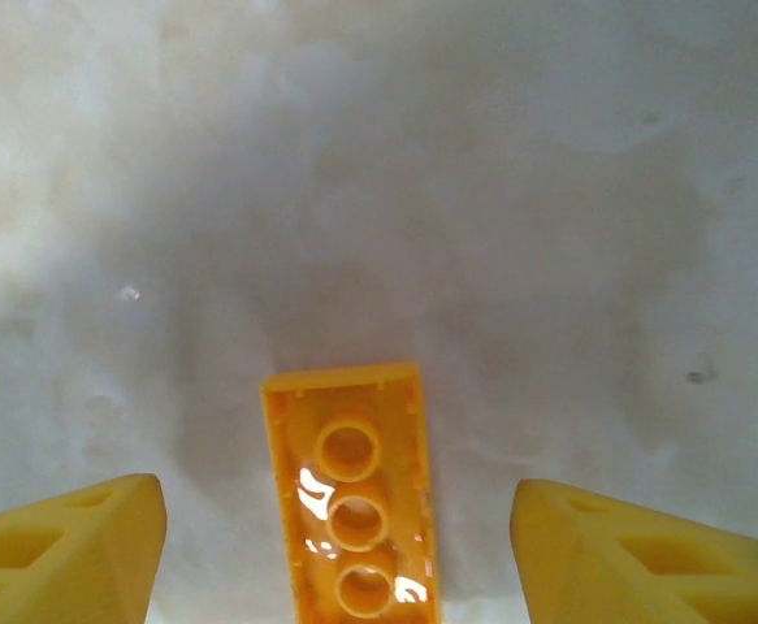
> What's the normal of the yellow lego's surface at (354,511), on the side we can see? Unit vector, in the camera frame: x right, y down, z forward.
(0.02, 0.21, -0.98)
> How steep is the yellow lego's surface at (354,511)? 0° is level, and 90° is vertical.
3 degrees.
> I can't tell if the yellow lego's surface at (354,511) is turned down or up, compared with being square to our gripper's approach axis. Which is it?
Up.
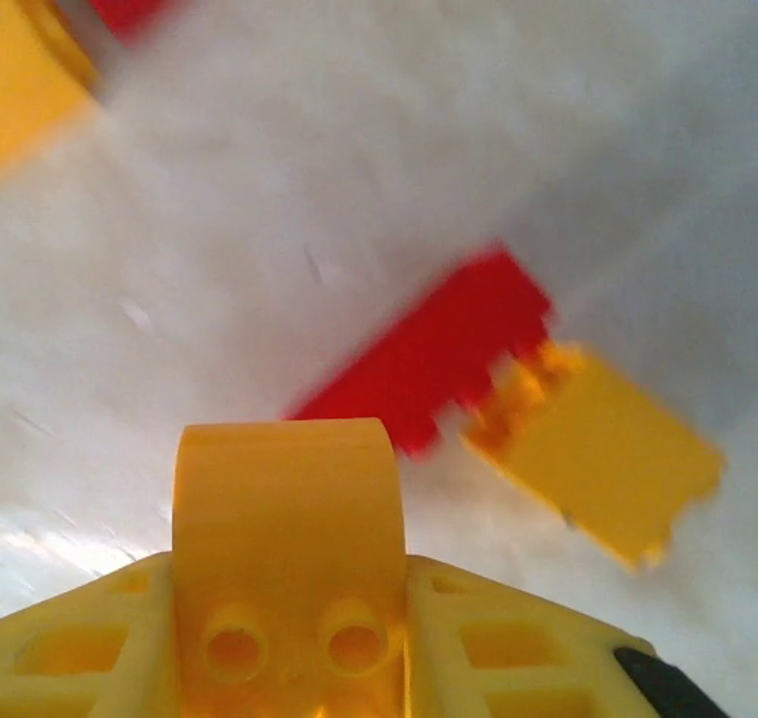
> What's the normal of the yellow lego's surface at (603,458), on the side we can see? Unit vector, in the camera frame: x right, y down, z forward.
(0.13, 0.05, -0.99)
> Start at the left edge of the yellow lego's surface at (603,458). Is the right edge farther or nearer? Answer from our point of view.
Farther.
